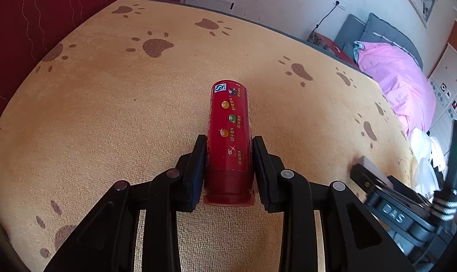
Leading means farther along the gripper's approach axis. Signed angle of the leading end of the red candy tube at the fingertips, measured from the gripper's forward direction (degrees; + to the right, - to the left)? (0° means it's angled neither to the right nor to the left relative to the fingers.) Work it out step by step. Ends: upper (230, 79); lower (228, 206)
Axis, lower to upper (right, down, forward): x=0.01, y=-0.91, z=0.42
Fingers: x=-0.01, y=-0.48, z=0.88
Result: 1
